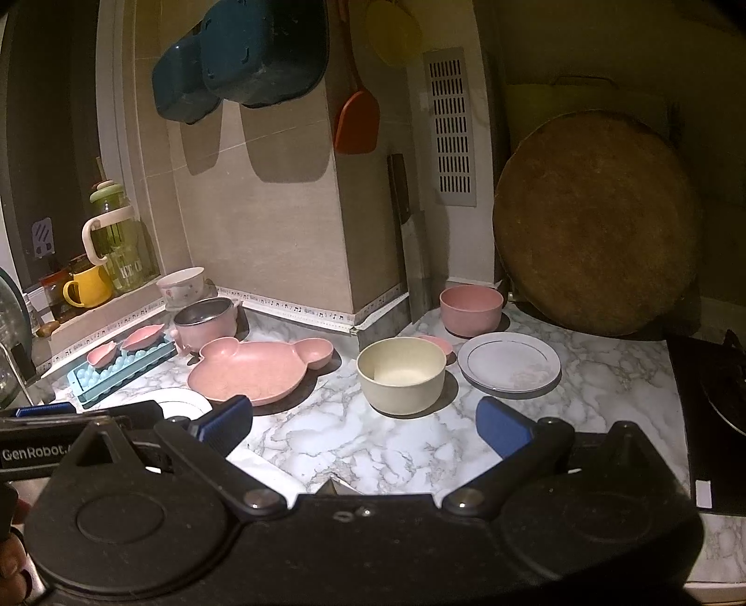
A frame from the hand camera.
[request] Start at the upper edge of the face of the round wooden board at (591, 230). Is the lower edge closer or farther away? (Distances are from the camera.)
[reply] farther away
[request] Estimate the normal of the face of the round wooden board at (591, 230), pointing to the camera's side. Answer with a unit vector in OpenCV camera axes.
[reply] (-0.55, 0.40, -0.73)
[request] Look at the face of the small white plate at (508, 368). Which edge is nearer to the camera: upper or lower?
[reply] lower
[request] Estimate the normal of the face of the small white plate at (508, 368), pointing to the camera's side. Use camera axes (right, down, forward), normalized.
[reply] (-0.12, -0.91, -0.40)
